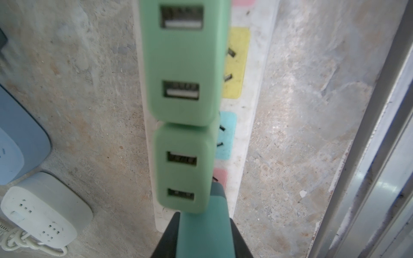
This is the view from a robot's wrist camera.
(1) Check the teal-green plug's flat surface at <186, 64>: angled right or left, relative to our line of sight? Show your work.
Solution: Normal (right, down, forward): (-0.11, 0.36, -0.93)
Result: left
